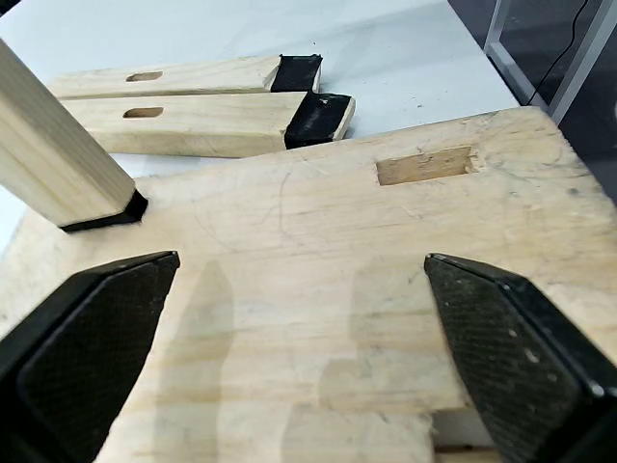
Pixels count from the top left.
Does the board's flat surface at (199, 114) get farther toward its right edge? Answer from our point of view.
No
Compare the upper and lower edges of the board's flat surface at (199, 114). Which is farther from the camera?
The upper edge
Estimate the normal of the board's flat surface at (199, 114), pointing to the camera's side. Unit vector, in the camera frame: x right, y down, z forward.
[-0.16, -0.54, -0.83]
